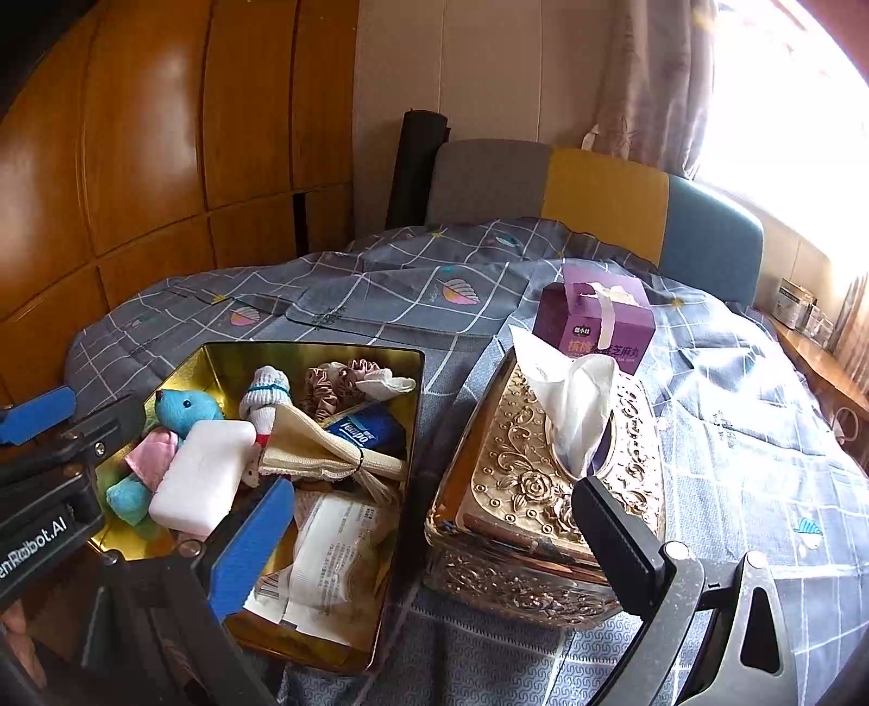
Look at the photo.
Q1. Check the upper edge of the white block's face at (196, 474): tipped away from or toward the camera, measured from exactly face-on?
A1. Away.

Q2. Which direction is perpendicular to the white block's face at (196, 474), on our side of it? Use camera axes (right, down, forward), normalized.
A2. [0.10, -0.87, -0.48]

